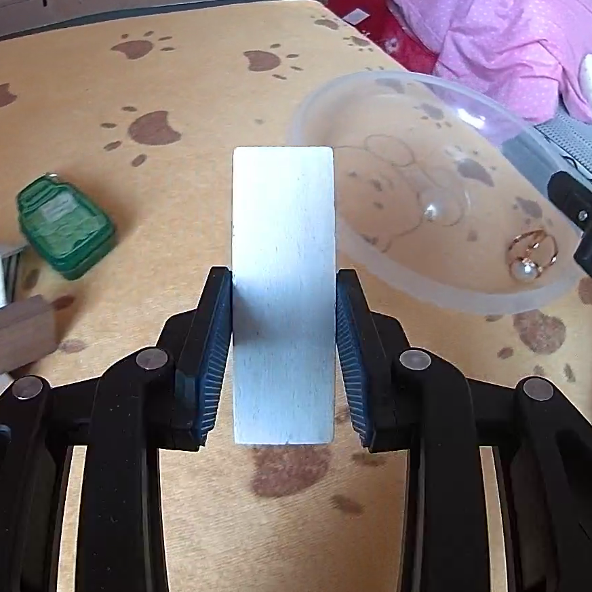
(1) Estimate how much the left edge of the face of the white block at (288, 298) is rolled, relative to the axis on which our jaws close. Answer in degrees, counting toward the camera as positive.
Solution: -1
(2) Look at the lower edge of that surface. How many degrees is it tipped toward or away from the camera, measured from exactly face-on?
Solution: Away from the camera by 4°.
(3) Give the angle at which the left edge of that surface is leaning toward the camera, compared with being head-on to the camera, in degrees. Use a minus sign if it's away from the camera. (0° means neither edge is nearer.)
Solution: 1
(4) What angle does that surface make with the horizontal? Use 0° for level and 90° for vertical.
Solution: 34°.
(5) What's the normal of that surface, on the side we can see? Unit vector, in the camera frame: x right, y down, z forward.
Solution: x=0.03, y=0.06, z=-1.00
